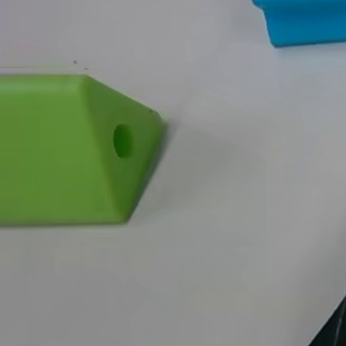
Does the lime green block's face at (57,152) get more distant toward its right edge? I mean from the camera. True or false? False
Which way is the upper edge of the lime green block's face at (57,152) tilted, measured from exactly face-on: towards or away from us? Towards
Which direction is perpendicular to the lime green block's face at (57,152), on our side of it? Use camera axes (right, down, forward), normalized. x=-0.45, y=0.31, z=-0.84
